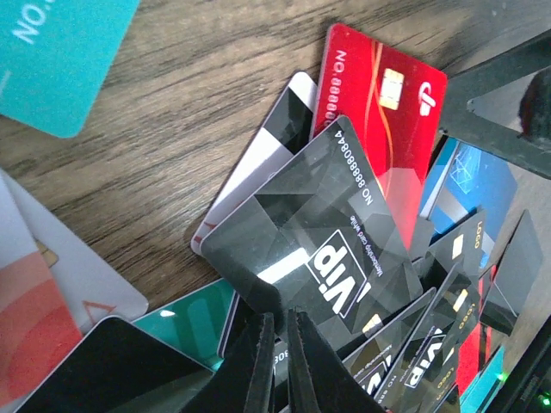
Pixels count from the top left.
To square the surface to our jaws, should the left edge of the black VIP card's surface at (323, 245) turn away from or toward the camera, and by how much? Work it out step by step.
Normal (right, down, forward): [0.53, 0.24, -0.81]
Line between the fingertips: [1.00, -0.01, -0.02]
Result: Turn it away from the camera by 33°.
